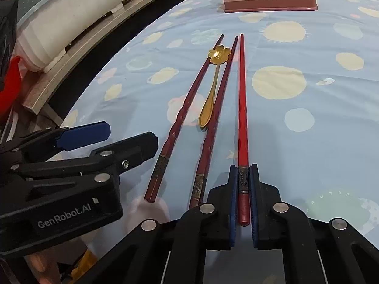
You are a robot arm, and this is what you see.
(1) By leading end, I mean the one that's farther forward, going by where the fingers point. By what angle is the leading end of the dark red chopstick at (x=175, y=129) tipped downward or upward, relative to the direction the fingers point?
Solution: Upward by 39 degrees
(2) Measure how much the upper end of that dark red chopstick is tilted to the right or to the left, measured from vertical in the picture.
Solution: To the right by 23 degrees
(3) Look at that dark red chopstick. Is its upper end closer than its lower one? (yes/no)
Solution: No
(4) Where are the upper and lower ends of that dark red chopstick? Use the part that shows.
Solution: (x=210, y=58) and (x=148, y=202)
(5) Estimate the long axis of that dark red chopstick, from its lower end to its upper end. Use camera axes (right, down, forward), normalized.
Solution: x=0.32, y=-0.84, z=0.43
